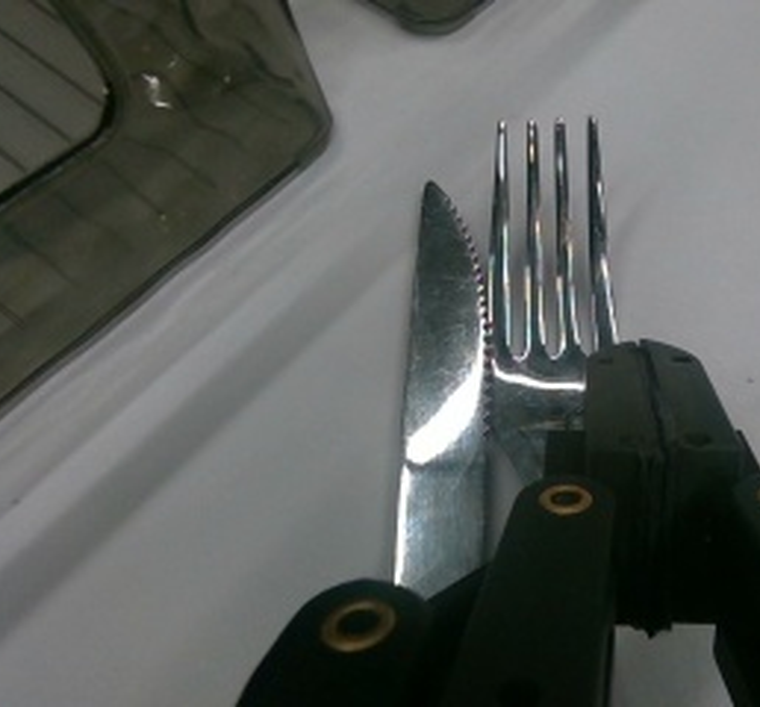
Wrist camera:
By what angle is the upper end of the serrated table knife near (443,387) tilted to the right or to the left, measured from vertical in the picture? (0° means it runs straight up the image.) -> To the right by 2°.
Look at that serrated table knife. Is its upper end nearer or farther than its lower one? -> Farther.
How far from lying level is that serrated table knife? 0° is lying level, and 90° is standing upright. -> 0°.
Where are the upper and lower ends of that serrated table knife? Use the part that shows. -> (449,185) and (438,596)
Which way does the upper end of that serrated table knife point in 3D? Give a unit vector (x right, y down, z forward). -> (0.06, -0.91, 0.41)
